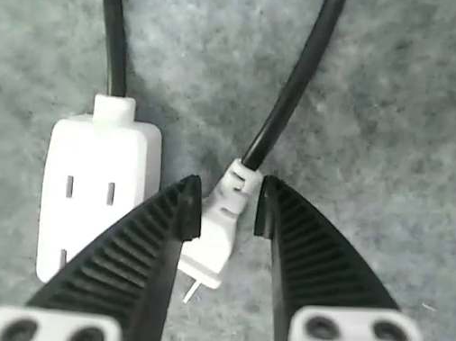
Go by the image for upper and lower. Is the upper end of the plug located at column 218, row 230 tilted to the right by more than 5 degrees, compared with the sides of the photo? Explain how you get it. Ends: upper column 246, row 162; lower column 188, row 303
Result: Yes
